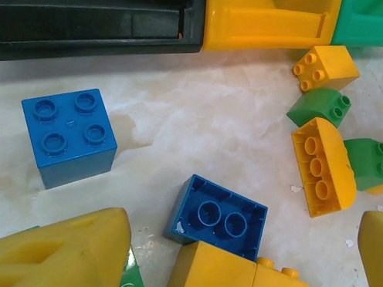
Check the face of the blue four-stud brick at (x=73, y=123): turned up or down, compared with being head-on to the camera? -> Up.
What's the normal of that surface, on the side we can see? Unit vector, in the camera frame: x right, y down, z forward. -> x=0.30, y=-0.33, z=-0.90
